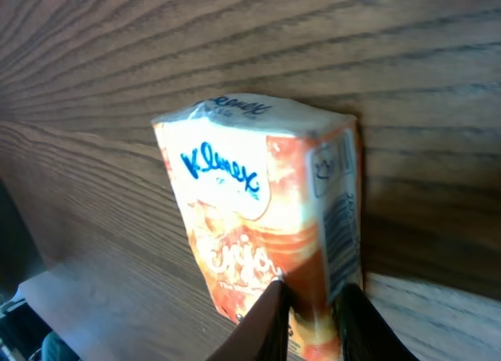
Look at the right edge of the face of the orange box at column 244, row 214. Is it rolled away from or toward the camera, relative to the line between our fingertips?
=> Toward the camera.
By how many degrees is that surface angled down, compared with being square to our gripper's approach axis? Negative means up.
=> 2
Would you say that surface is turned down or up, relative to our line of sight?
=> Down.
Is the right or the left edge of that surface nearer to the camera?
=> The right edge.
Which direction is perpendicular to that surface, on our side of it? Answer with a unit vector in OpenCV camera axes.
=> (-0.69, 0.37, -0.62)
